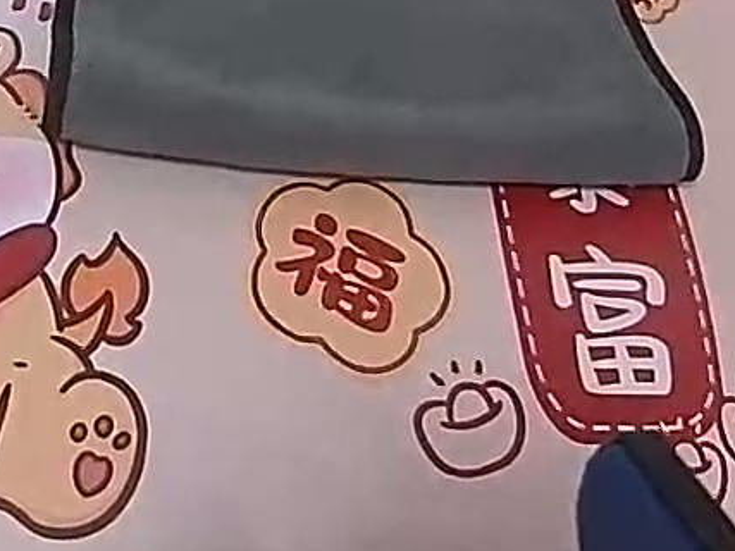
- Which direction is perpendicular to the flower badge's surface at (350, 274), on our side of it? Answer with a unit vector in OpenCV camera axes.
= x=0.21, y=-0.54, z=-0.82
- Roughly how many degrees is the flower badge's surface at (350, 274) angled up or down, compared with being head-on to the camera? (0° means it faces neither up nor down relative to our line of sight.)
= 33° up
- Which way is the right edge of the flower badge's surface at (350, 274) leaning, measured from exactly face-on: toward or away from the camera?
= away
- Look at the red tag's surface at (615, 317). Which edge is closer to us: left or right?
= left
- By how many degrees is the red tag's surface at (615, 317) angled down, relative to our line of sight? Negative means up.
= -33
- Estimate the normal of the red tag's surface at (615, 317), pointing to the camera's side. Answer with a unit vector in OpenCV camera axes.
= x=0.21, y=-0.54, z=-0.82
